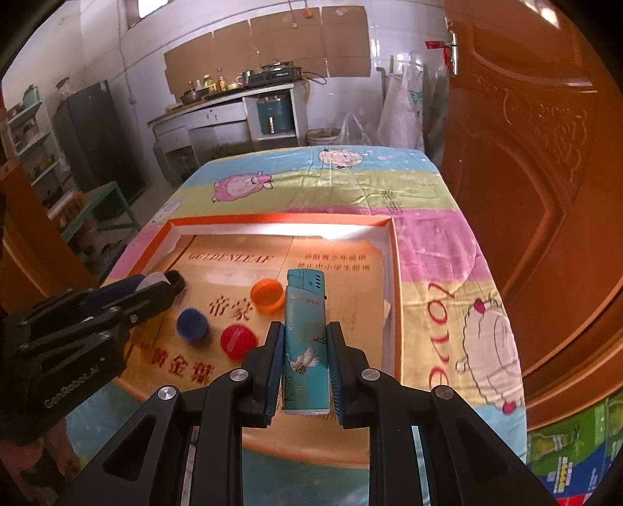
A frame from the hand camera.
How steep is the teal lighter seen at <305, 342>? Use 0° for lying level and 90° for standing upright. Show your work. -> Ends: upper <304, 268>; lower <306, 415>
Axis, lower to upper (right, down, forward): [-0.03, -0.77, 0.64]
Up: [-0.10, -0.71, -0.69]
Result: 6 deg
